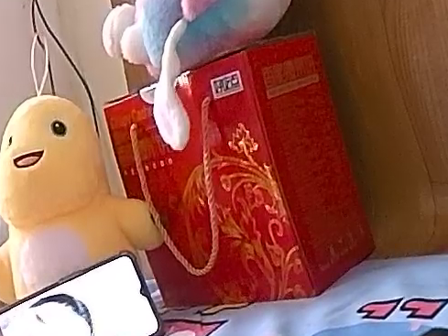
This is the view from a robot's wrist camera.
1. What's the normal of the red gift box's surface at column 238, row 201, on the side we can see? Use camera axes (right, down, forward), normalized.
[-0.64, 0.27, -0.72]
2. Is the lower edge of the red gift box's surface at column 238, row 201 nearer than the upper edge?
No
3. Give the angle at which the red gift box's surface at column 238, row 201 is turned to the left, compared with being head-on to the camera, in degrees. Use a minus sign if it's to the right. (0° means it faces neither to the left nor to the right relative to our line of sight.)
40
